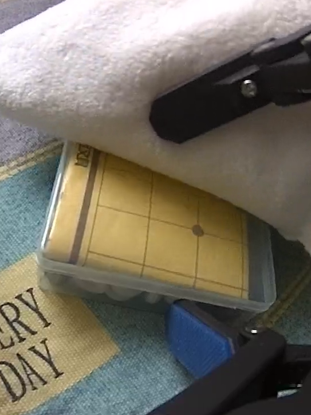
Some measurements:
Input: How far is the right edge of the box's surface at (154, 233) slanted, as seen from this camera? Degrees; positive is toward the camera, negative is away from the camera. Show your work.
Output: Normal (right, down, forward): x=0.31, y=-0.59, z=-0.74
Result: -22
